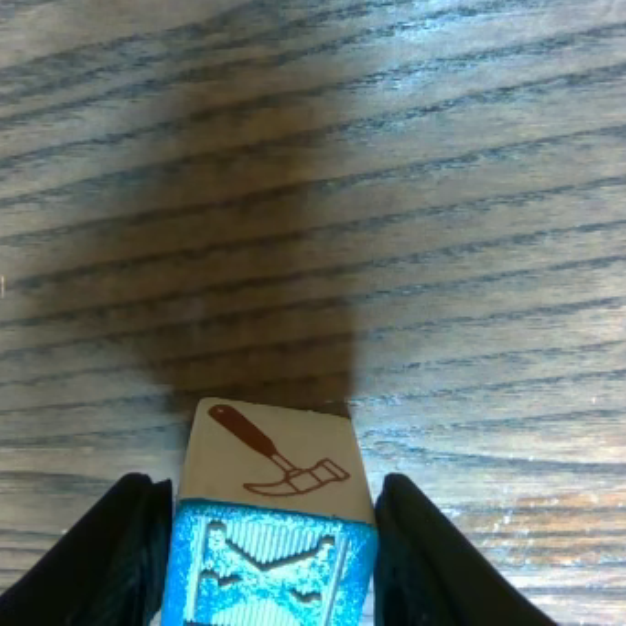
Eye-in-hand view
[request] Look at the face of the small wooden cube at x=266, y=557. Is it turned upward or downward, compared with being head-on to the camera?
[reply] down
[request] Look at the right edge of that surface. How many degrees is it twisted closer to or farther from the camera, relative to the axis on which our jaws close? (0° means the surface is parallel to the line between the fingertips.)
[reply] 0 degrees
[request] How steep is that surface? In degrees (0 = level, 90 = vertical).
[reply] 11 degrees
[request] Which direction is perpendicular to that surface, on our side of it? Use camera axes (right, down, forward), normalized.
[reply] x=0.10, y=0.17, z=-0.98
